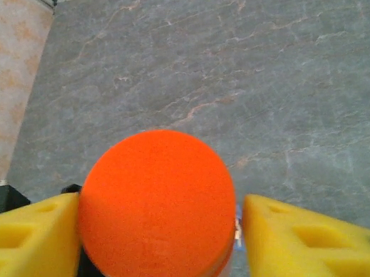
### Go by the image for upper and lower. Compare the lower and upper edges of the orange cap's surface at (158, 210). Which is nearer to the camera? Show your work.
Normal (right, down, forward): x=-0.03, y=-0.48, z=-0.88
Result: The lower edge.

